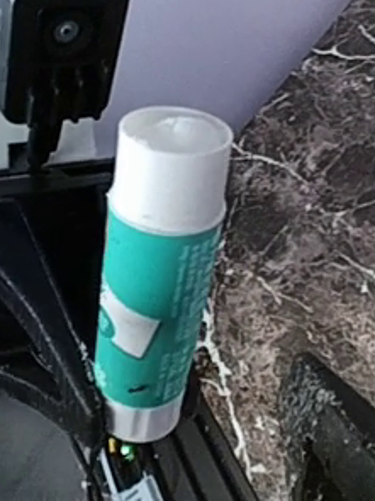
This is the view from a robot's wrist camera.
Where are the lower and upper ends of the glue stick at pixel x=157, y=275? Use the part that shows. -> x=136, y=442 and x=173, y=107
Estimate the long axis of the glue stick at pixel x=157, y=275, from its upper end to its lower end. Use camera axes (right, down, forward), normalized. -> (-0.10, 0.84, 0.53)
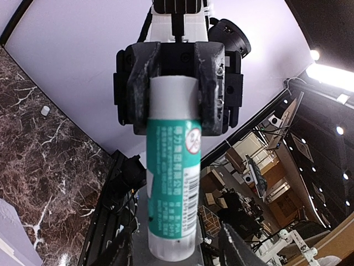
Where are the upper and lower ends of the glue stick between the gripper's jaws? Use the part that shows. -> x=173, y=76 and x=172, y=261
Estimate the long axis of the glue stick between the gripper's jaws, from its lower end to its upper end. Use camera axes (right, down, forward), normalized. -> (0.01, -0.99, -0.13)
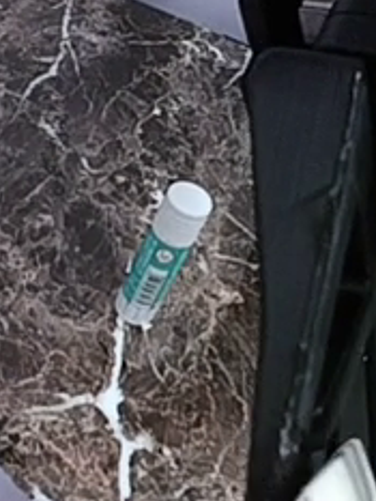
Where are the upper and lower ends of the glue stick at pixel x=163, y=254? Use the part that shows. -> x=197, y=185 and x=130, y=323
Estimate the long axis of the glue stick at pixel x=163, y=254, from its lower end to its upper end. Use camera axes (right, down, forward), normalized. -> (0.35, -0.67, -0.66)
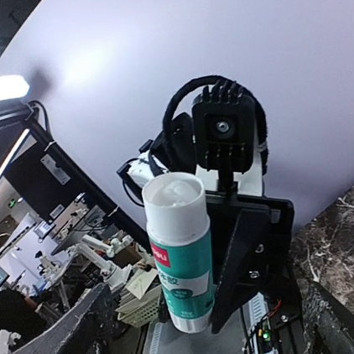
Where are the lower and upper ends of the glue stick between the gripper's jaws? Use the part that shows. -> x=199, y=332 and x=170, y=173
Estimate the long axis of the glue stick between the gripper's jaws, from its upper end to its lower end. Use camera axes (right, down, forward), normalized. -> (0.13, 0.91, 0.39)
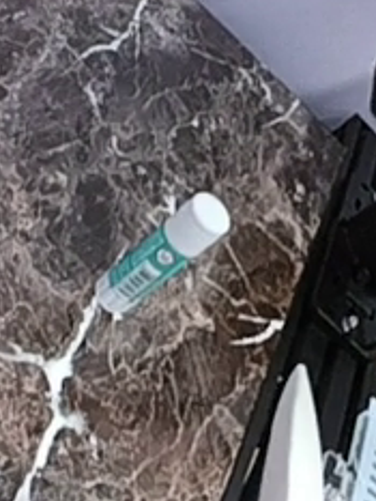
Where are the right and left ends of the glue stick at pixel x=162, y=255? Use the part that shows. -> x=223, y=205 and x=101, y=306
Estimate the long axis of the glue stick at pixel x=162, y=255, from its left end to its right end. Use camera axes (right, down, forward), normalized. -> (0.61, -0.49, -0.62)
